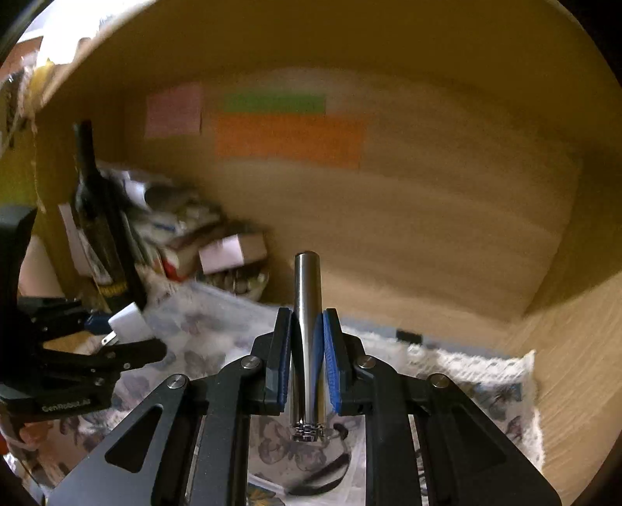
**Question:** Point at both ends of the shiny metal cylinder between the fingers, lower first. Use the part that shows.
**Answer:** (307, 441) and (306, 251)

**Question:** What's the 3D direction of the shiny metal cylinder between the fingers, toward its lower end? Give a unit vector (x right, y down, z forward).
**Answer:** (0.02, 0.78, -0.63)

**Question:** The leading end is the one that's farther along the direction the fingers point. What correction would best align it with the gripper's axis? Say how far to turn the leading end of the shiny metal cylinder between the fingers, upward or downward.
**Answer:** turn it 37° down

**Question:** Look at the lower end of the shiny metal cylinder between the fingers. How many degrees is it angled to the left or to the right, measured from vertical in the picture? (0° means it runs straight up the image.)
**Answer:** 0°

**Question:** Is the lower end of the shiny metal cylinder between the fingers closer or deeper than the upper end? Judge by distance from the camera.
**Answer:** closer

